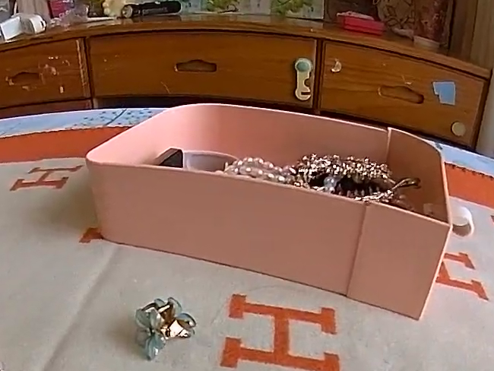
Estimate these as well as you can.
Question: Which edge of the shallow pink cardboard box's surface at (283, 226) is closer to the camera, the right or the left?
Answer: Right.

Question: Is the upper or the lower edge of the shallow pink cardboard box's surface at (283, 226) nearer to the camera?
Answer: Upper.

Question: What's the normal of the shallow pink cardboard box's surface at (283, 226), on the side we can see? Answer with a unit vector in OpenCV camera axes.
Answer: x=-0.33, y=0.36, z=-0.87

